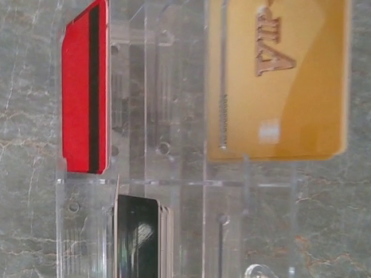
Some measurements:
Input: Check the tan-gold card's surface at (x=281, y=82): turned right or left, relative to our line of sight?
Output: Left
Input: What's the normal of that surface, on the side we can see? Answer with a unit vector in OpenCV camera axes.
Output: (-0.60, -0.02, -0.80)
